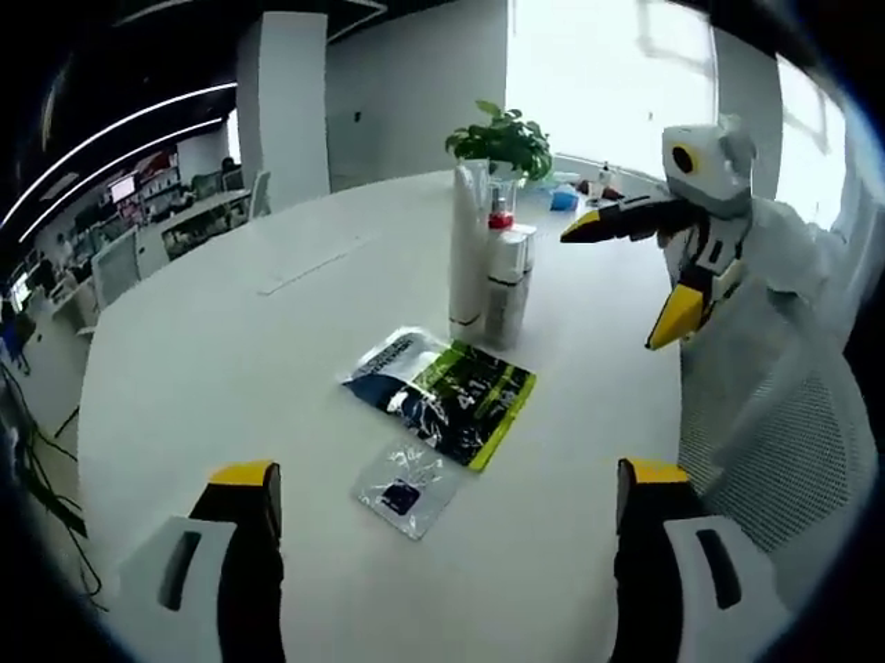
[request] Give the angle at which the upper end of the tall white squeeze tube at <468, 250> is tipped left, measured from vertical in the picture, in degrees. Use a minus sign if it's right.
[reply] -2
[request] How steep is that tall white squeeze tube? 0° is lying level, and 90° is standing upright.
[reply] 89°
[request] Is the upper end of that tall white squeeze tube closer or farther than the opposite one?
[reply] closer
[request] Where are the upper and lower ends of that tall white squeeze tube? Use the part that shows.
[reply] <470, 160> and <464, 340>
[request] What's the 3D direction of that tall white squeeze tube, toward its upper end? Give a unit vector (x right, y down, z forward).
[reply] x=-0.02, y=-0.78, z=-0.62
